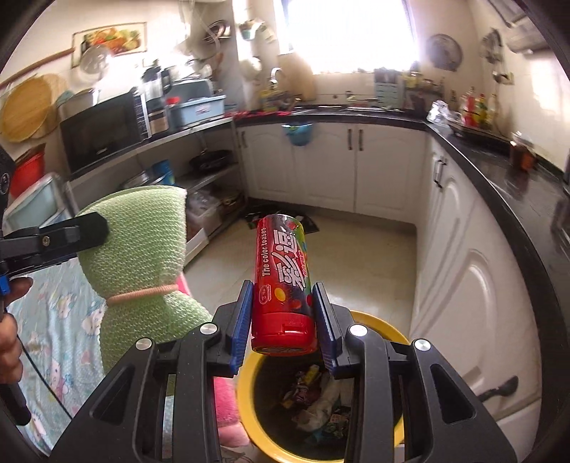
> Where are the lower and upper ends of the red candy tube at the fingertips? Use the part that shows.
(282, 356) and (282, 213)
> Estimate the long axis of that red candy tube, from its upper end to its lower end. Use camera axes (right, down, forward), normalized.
(0.01, 0.73, -0.69)
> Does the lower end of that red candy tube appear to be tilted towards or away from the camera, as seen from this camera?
Towards the camera
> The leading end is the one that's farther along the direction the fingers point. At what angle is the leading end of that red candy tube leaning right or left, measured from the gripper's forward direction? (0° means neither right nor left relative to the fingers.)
0°
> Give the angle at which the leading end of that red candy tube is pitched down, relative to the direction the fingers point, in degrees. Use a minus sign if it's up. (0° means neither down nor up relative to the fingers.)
-32
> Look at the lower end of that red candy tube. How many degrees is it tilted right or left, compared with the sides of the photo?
0°
